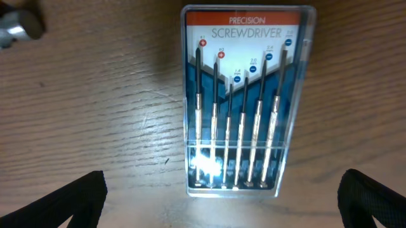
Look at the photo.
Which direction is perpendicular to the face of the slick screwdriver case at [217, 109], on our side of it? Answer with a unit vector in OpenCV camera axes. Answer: x=-0.01, y=0.35, z=-0.94
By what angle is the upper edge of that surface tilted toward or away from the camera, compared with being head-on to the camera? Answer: toward the camera by 19°
